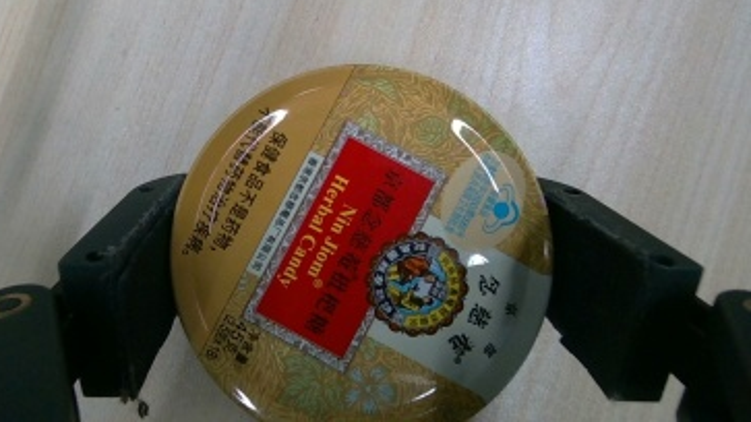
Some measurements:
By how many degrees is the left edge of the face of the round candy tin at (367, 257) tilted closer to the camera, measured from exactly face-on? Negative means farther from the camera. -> 5
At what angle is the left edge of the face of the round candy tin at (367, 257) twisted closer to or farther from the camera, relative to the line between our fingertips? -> 2° farther
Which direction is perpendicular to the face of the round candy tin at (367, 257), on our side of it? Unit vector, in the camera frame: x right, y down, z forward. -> [0.11, 0.05, -0.99]
